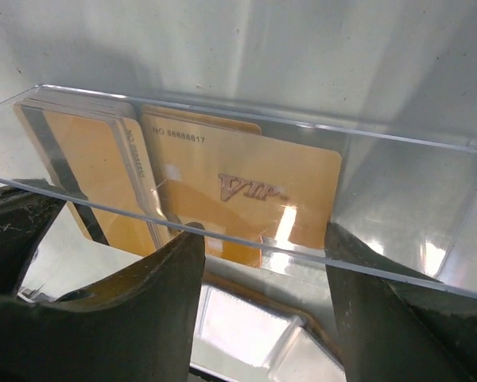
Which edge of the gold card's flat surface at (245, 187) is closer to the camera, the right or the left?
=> the right edge
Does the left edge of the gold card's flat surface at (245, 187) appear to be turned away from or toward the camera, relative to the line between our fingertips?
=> away from the camera
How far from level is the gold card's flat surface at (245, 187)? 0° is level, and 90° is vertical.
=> 16 degrees
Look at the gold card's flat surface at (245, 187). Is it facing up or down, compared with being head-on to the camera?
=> down
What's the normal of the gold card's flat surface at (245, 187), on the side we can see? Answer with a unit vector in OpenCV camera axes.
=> [-0.31, 0.41, -0.86]
